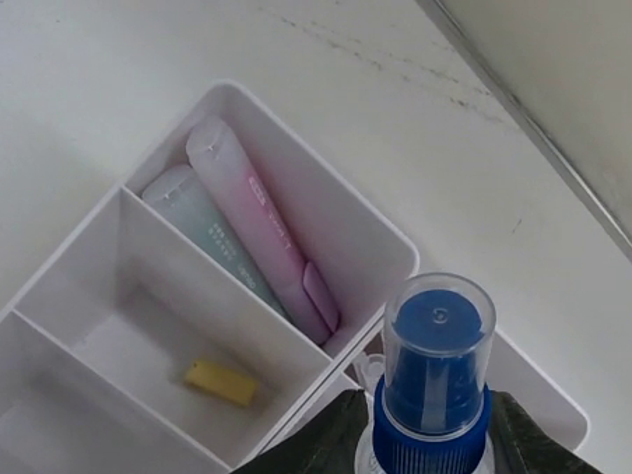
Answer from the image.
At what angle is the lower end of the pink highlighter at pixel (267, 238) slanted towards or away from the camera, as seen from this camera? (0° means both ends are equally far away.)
Away from the camera by 35 deg
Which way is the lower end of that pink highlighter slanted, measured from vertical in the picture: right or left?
Right
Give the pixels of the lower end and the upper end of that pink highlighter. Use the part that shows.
(329, 339) and (196, 123)
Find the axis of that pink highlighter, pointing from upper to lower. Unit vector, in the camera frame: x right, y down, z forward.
[0.37, 0.73, 0.57]
